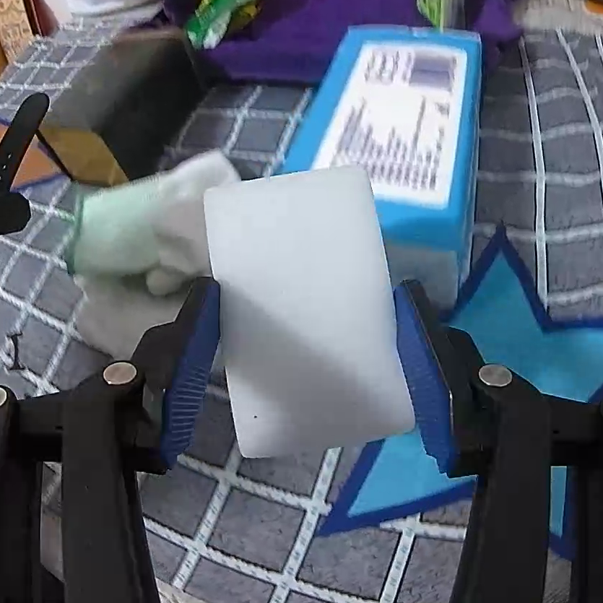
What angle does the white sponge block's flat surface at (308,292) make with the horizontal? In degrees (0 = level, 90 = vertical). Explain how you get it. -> Normal (right, down, forward): [-0.11, -0.19, -0.98]
Up: [-0.19, -0.43, -0.89]
Result: 15 deg.
